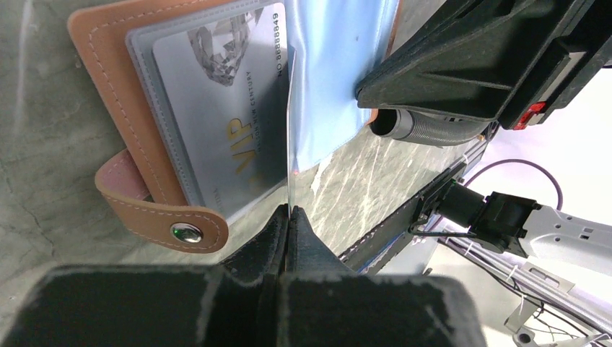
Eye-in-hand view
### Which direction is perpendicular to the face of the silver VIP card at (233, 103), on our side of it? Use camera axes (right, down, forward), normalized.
[0.75, 0.45, -0.48]

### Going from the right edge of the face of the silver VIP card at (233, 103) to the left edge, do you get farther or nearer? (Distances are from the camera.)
Nearer.

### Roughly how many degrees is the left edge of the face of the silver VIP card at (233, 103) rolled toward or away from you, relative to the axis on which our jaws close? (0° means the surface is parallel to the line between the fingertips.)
49 degrees toward.

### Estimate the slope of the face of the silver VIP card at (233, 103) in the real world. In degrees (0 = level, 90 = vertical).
3 degrees.

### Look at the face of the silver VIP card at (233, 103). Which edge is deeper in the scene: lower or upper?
Lower.

